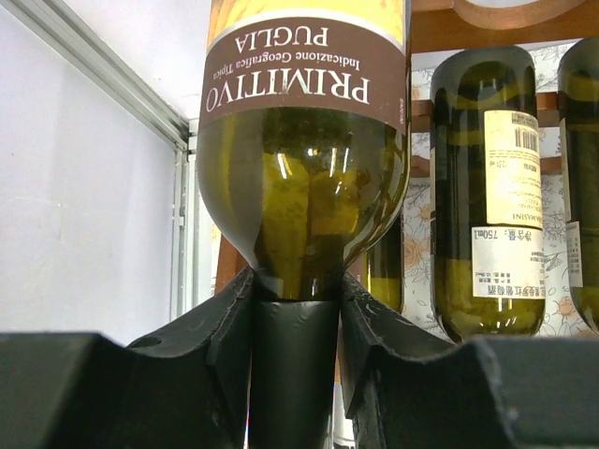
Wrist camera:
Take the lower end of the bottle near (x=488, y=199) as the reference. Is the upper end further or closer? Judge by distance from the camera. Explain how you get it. Ends: upper (x=483, y=46); lower (x=491, y=345)
Axis, lower to upper (right, down, forward): [0.06, -0.99, 0.16]
Result: Further.
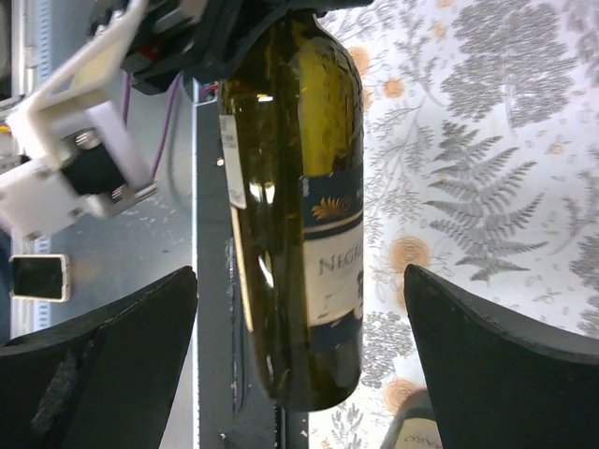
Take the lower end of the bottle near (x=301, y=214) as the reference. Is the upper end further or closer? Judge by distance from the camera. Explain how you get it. Ends: upper (x=292, y=11); lower (x=311, y=411)
Axis, lower to upper (right, down, forward): [-0.05, -0.95, -0.30]
Result: Closer.
